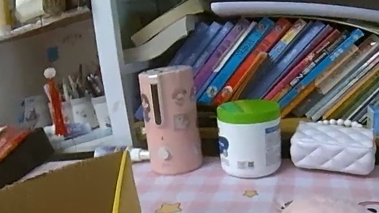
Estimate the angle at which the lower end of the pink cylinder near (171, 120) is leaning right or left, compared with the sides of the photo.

5 degrees right

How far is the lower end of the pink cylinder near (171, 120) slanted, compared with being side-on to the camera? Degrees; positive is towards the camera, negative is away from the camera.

-13

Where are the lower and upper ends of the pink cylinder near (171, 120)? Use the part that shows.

(177, 175) and (167, 67)

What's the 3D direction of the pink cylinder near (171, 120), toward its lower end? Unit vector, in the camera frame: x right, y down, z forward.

(0.08, 0.98, 0.19)

